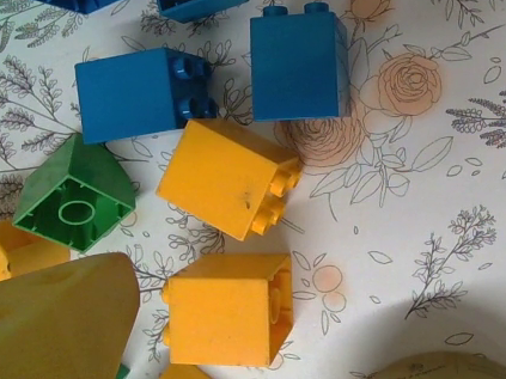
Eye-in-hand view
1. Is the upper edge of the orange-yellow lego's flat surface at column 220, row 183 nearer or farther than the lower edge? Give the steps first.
Normal (right, down, forward): [-0.33, 0.15, -0.93]
Result: Nearer.
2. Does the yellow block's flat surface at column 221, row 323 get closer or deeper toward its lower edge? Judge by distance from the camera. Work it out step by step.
Normal (right, down, forward): [-0.34, 0.17, -0.92]
Result: Deeper.
